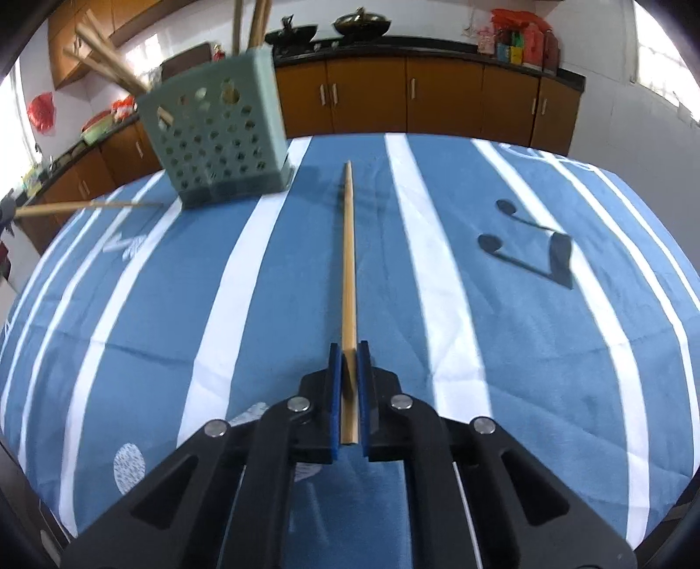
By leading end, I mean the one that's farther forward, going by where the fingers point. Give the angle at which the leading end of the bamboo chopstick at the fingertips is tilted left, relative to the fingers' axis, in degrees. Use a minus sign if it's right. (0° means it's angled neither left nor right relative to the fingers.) 0
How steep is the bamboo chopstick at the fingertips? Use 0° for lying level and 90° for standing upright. 0°
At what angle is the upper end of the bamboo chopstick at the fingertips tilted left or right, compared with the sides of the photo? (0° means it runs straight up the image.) 0°
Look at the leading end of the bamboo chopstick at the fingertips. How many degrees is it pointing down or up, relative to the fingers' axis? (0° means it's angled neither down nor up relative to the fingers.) up by 35°
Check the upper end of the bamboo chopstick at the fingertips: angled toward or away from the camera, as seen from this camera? away from the camera
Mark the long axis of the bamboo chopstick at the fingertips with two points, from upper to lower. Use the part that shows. column 348, row 161 and column 350, row 444
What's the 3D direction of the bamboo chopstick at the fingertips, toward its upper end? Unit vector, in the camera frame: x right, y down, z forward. [-0.01, -0.76, 0.65]
